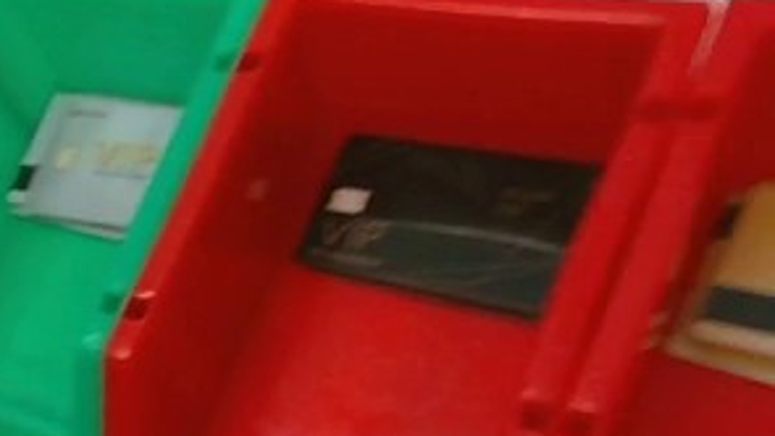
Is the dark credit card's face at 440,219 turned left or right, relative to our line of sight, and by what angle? left by 6 degrees
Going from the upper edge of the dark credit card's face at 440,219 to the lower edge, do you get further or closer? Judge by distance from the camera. closer
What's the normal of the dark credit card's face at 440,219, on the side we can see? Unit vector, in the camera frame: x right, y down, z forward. (-0.13, -0.47, -0.87)
